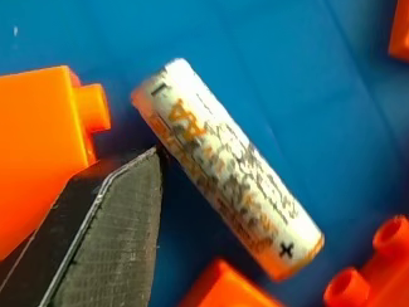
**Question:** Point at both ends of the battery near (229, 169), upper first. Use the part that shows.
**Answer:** (155, 73) and (303, 266)

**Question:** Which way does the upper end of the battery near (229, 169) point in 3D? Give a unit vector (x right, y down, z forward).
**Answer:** (-0.60, -0.80, 0.00)

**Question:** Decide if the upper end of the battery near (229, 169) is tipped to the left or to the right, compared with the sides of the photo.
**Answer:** To the left.

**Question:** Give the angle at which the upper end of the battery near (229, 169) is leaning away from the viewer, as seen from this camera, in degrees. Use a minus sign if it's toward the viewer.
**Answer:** -3

